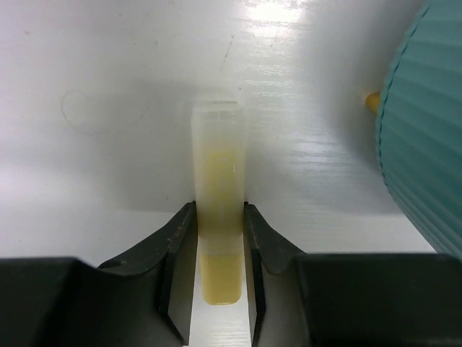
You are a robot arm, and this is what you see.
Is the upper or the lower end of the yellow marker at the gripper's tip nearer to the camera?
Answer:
The upper end.
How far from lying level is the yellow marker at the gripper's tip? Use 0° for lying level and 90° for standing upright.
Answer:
7 degrees.
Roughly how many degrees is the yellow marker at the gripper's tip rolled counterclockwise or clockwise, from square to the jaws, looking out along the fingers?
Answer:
0 degrees.
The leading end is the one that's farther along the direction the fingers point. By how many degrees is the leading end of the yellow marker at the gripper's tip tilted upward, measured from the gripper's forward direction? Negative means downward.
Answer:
63
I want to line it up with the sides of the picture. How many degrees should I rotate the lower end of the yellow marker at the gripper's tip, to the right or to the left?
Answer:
Turn it 2 degrees to the left.
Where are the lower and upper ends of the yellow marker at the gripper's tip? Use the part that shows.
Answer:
[223, 303] and [216, 101]
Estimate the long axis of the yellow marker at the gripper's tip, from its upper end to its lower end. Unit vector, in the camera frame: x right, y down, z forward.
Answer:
x=0.02, y=0.92, z=0.39
